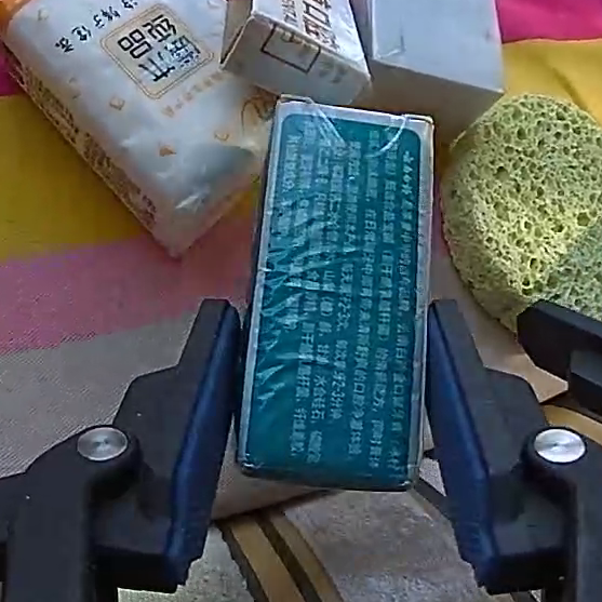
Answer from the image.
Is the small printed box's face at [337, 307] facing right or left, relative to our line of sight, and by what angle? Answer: 9 degrees right
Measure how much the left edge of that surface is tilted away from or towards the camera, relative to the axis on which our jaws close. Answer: 7 degrees towards the camera
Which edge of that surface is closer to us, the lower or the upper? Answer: The lower edge
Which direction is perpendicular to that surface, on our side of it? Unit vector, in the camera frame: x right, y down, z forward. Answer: (0.10, -0.22, -0.97)
